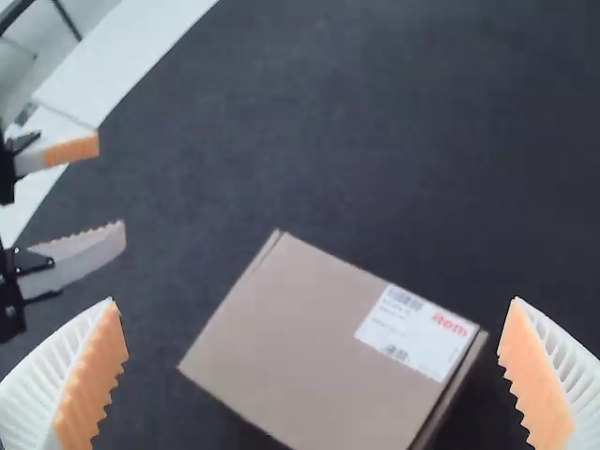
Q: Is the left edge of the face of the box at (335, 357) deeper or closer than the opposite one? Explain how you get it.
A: Normal (right, down, forward): (-0.24, -0.52, -0.82)
Result: Deeper
